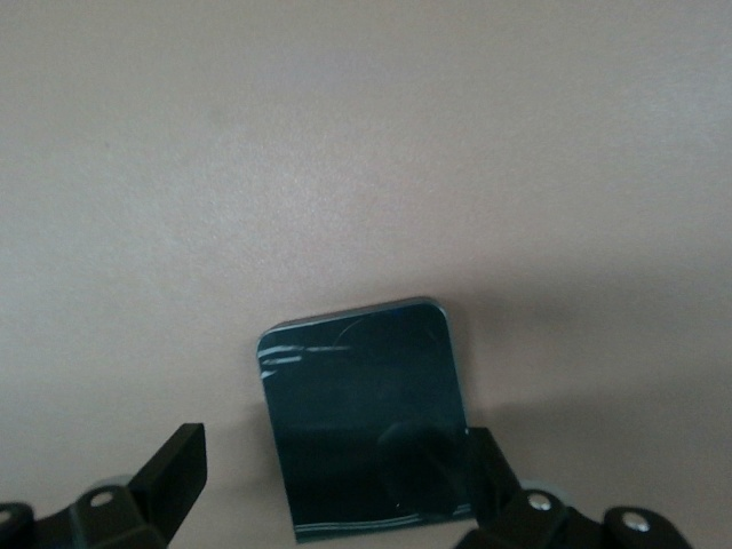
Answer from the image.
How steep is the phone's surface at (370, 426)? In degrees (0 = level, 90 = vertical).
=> 0 degrees
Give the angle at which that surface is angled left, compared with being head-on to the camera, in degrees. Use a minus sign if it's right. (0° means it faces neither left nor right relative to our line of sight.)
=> 5
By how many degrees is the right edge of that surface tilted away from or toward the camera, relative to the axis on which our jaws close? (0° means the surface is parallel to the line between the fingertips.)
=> Toward by 5 degrees
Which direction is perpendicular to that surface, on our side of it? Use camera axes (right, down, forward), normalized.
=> [-0.09, 0.03, -1.00]
